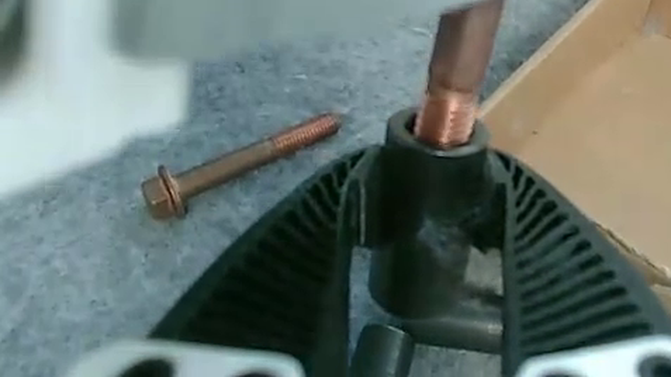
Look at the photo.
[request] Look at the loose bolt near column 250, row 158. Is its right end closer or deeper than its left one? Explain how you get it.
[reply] Ends: right column 343, row 117; left column 146, row 204
Axis, left to right (right, down, forward): x=0.84, y=-0.41, z=0.34
Result: deeper
